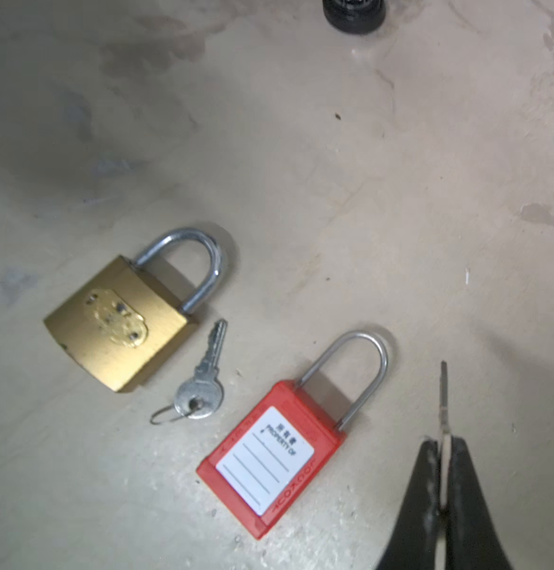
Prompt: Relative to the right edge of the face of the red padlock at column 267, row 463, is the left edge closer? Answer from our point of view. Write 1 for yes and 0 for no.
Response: 0

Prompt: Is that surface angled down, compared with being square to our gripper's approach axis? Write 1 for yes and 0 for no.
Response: 0

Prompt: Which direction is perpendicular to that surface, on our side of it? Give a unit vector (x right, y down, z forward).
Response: x=-0.33, y=-0.25, z=-0.91

